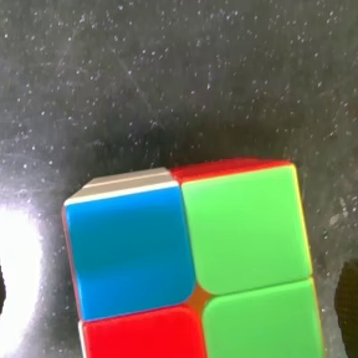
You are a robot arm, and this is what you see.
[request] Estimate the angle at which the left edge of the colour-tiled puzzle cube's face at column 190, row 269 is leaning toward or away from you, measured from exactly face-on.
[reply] toward by 7°
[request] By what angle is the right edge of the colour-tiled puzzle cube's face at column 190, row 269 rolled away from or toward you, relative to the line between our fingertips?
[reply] away by 4°
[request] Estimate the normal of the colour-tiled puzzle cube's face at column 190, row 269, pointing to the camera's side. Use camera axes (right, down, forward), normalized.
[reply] x=0.09, y=0.05, z=-0.99
